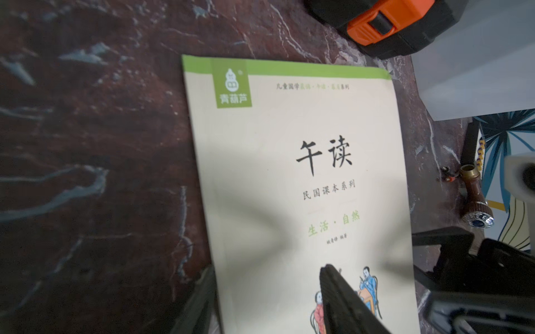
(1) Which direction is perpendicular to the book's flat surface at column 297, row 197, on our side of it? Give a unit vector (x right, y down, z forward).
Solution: [0.39, -0.06, -0.92]
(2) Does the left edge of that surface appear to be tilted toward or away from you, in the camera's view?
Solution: Toward.
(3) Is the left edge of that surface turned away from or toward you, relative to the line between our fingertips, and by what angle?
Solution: Toward by 23°.
